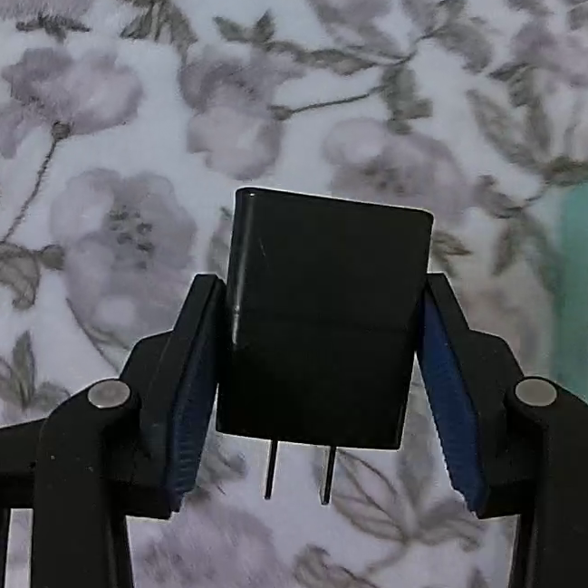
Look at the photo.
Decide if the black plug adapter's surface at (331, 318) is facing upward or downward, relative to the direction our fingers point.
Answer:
up
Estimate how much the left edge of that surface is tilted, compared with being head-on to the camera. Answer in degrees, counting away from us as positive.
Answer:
-7
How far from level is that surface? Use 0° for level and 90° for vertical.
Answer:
13 degrees
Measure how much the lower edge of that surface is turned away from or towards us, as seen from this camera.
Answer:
0 degrees
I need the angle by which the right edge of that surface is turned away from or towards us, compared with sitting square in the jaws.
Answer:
5 degrees away
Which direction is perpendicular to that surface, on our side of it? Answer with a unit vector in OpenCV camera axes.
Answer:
(0.06, -0.04, -1.00)
